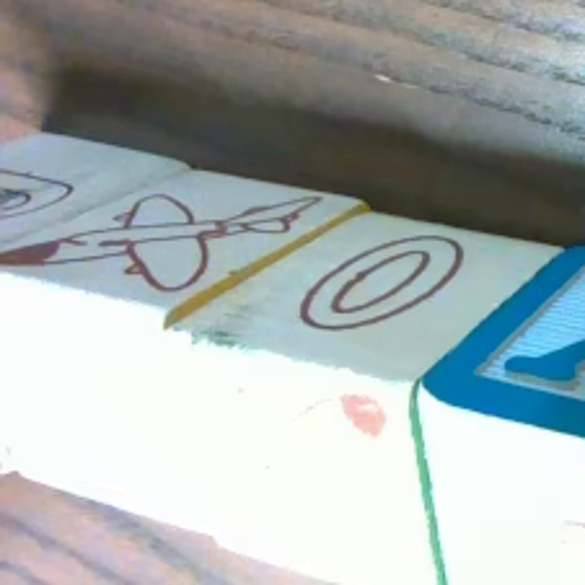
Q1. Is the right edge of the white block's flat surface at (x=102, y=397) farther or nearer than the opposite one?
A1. nearer

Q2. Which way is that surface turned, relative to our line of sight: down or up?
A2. down

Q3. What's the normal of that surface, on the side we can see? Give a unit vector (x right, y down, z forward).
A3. [-0.70, 0.48, -0.53]

